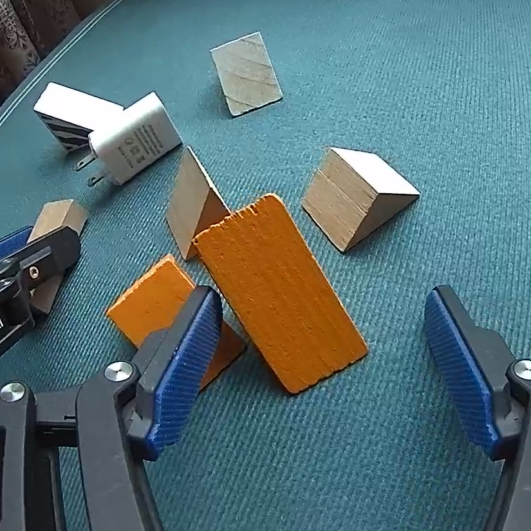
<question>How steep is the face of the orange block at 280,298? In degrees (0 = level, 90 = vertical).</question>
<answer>43 degrees</answer>
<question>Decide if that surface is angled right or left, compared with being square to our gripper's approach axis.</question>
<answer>Right</answer>
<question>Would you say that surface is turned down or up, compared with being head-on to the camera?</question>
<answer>Down</answer>
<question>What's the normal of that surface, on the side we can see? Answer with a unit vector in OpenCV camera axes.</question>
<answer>(0.11, 0.12, -0.99)</answer>
